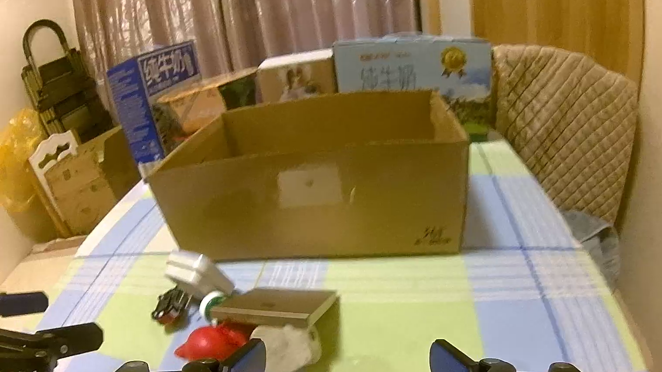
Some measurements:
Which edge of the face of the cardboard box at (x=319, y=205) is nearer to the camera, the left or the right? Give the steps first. Normal (right, down, forward): [-0.12, 0.50, -0.86]
Result: the right edge
